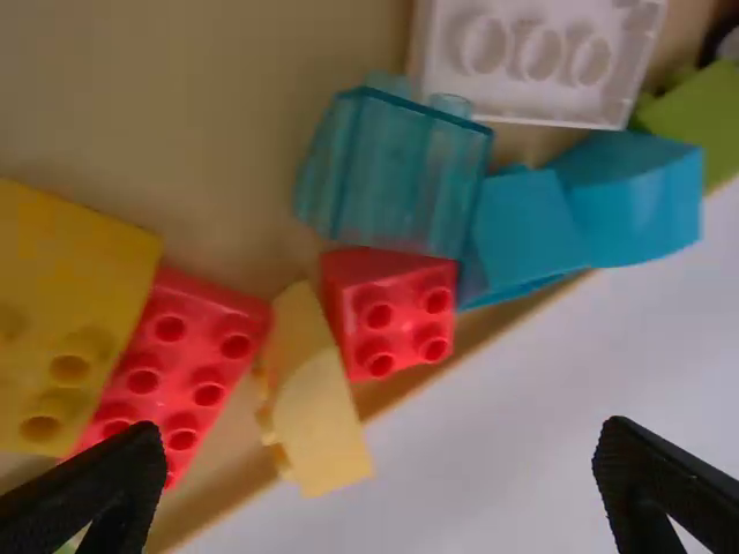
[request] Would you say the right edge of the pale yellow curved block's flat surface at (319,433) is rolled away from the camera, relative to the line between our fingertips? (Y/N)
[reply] Y
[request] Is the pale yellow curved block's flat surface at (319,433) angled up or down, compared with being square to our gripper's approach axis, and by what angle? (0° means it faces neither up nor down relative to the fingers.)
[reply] down by 3°
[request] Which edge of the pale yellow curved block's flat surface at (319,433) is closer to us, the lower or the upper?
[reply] upper
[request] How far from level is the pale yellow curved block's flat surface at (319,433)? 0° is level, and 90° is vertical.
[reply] 6°
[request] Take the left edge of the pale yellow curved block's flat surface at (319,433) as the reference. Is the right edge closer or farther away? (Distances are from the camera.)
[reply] farther away
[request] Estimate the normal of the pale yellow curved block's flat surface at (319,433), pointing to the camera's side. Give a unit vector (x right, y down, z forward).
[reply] [0.24, 0.46, -0.86]
